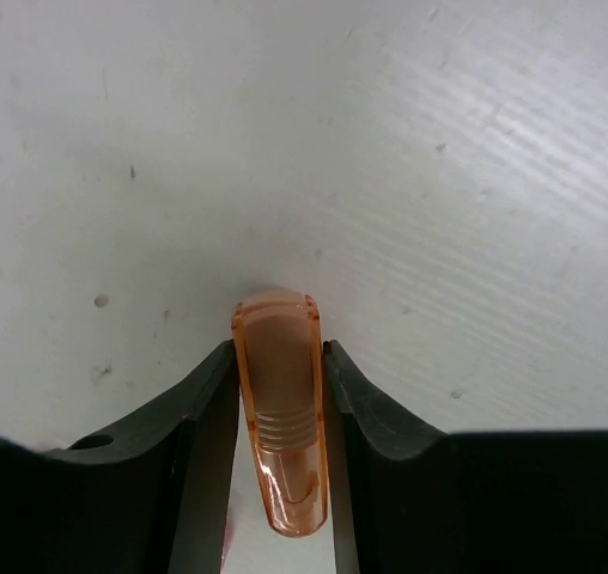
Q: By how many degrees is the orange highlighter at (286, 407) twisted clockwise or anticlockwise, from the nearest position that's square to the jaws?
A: 5 degrees anticlockwise.
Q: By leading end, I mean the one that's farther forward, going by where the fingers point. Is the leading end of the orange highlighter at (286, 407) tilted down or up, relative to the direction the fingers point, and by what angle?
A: 55 degrees up.
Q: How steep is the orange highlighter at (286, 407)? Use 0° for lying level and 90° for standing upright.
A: 3 degrees.
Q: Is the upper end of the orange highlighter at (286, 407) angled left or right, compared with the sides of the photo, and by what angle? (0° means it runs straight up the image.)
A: 6 degrees left.
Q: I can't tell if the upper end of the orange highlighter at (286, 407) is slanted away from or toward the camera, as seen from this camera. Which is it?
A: Toward the camera.
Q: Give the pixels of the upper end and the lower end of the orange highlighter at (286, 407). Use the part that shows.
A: (273, 291) and (300, 536)
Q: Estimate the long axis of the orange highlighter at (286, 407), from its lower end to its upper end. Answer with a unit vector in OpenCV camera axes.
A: [-0.09, -0.96, -0.26]
